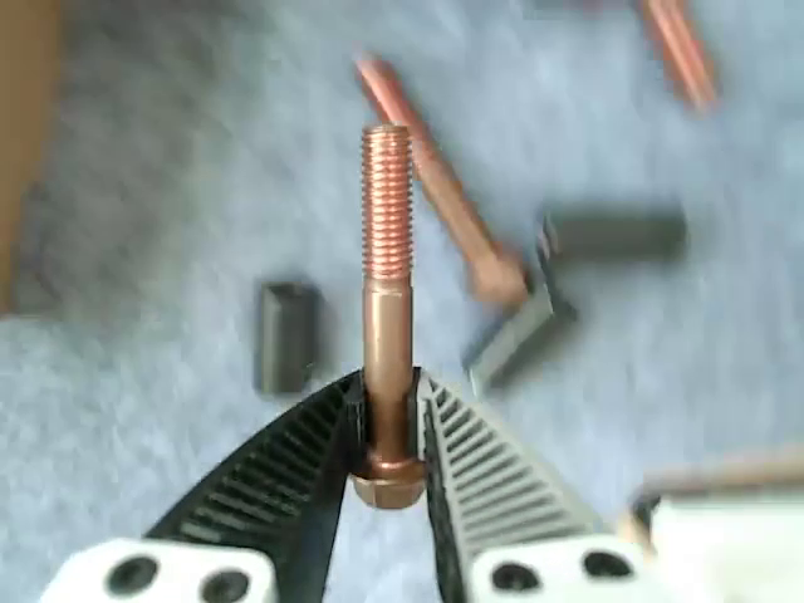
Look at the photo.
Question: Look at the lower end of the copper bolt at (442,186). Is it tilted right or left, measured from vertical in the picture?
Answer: Right

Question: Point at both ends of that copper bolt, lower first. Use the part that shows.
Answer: (514,308) and (366,55)

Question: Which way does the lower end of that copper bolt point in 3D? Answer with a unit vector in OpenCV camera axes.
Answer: (0.52, 0.83, 0.18)

